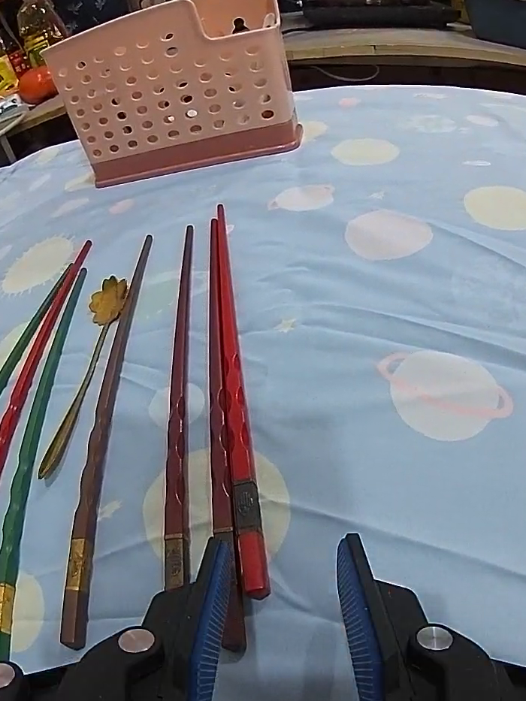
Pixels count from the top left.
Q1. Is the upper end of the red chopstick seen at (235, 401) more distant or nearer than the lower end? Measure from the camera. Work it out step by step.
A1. Ends: upper (219, 204); lower (256, 599)
Axis, lower to upper (right, down, forward): (-0.11, -0.70, 0.71)
Result: More distant

